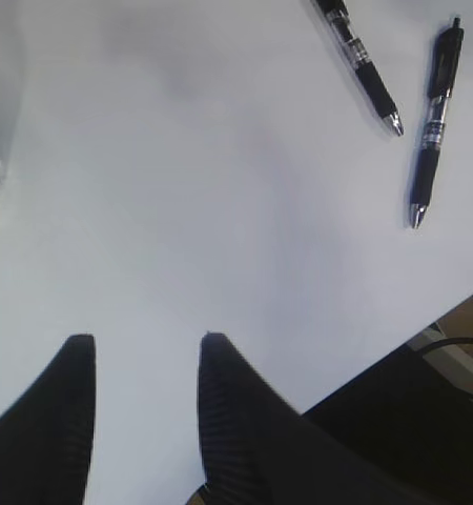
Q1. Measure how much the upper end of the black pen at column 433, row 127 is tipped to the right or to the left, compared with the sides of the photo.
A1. 10° right

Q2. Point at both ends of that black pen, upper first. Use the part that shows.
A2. column 453, row 17 and column 415, row 228

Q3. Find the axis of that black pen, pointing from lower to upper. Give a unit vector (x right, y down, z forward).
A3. (0.20, -0.98, 0.05)

